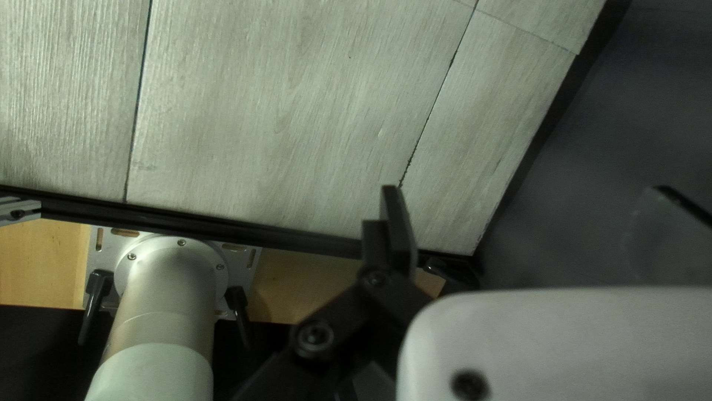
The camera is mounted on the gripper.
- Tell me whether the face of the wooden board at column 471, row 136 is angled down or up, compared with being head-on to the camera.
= Down
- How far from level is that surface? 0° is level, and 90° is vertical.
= 0 degrees
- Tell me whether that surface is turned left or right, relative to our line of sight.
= Right
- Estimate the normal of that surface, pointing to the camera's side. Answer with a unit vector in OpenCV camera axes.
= [0.26, 0.47, -0.84]
